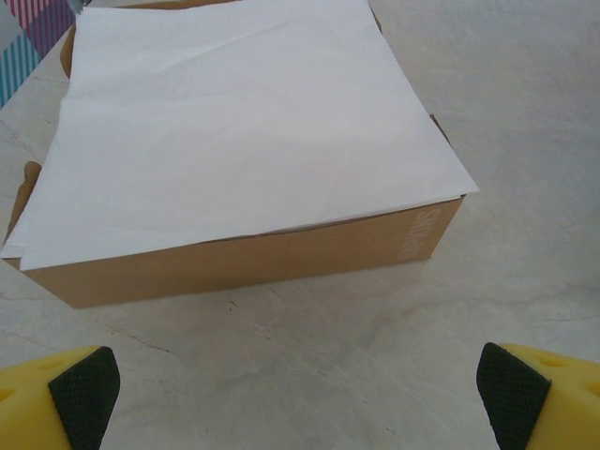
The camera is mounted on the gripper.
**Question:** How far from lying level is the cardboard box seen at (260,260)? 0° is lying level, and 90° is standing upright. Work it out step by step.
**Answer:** Ends: right (467,227); left (27,296)
Axis, left to right (right, down, forward): x=0.99, y=-0.15, z=0.08
Up: x=-0.01, y=-0.55, z=-0.84
Result: 1 degree

